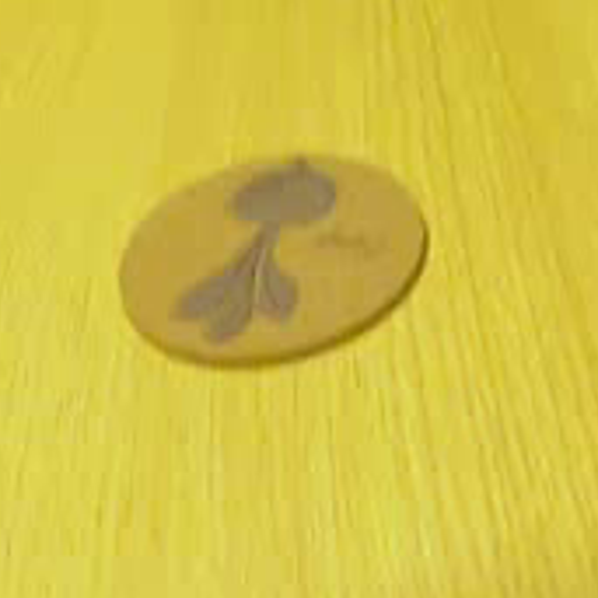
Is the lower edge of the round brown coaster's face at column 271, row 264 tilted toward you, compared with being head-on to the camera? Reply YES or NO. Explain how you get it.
Normal (right, down, forward): [-0.19, -0.69, -0.70]
Result: YES
